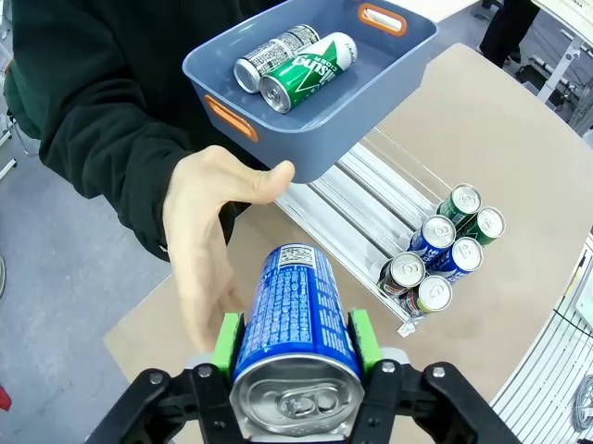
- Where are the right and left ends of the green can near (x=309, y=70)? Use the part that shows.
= (x=353, y=40) and (x=267, y=102)
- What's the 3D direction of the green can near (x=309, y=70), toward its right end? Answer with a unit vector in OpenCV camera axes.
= (0.70, -0.68, 0.22)
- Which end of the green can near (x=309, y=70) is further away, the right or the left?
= right
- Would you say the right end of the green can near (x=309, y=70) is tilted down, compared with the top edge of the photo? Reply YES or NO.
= NO
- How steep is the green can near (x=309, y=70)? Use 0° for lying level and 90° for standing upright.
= 0 degrees
